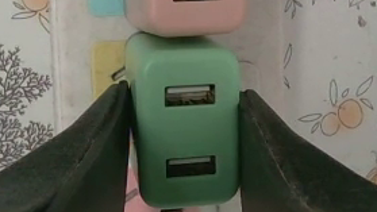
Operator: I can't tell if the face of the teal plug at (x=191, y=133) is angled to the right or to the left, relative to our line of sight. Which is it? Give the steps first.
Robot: Normal (right, down, forward): [0.21, 0.22, -0.95]
Result: to the right
